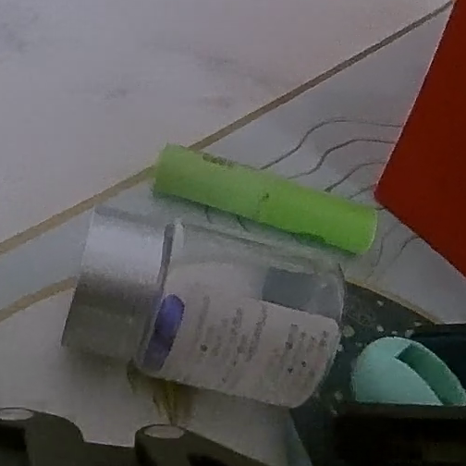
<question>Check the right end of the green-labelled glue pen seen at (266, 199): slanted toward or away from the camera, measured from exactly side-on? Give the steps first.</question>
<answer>Ends: right (374, 236); left (156, 164)
Axis, left to right (right, down, forward): (0.94, 0.29, 0.18)
Result: Away.</answer>
